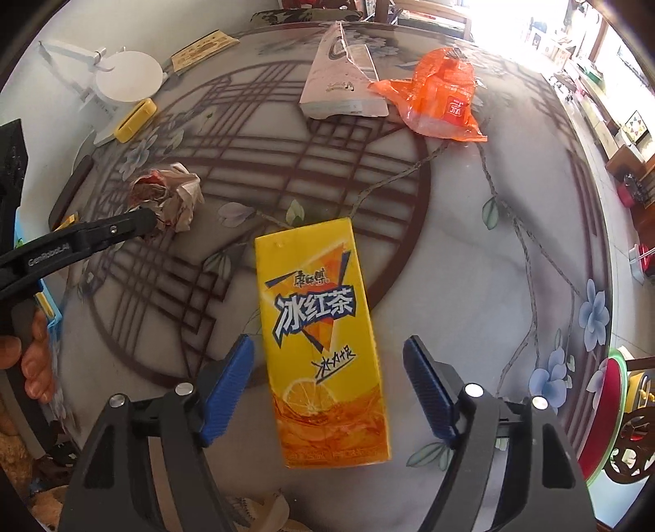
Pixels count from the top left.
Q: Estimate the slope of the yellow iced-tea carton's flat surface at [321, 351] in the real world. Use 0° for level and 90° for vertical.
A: 2 degrees
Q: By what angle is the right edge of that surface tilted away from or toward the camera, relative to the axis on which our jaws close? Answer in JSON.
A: {"direction": "toward", "degrees": 7}
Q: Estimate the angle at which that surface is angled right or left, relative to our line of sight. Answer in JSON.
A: {"direction": "left", "degrees": 8}
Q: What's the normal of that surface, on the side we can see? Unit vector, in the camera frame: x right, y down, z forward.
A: (-0.12, -0.35, -0.93)
